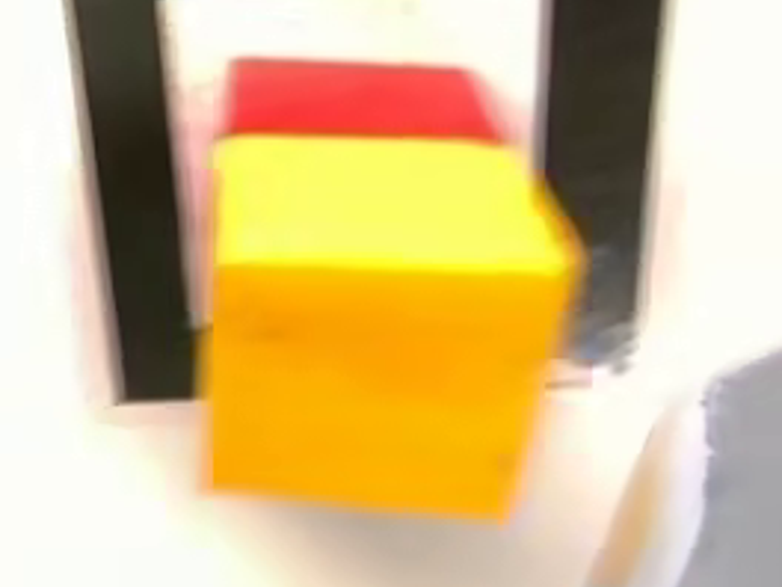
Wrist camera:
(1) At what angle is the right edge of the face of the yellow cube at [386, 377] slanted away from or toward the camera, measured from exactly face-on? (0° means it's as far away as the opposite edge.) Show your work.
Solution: Normal (right, down, forward): [0.10, 0.50, -0.86]
Result: away from the camera by 6°
